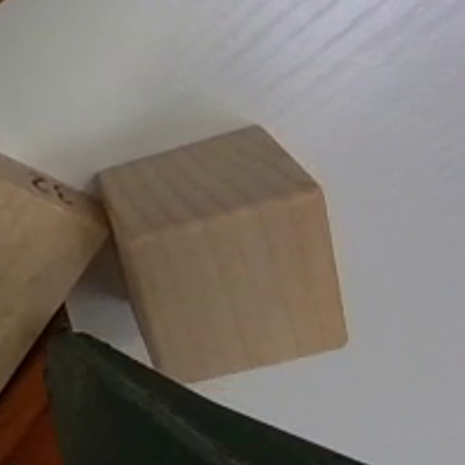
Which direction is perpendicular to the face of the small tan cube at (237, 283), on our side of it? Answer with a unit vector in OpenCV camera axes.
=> [0.26, 0.38, -0.89]
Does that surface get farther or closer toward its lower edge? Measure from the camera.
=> Farther
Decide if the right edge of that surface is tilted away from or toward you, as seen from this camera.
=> Away from me
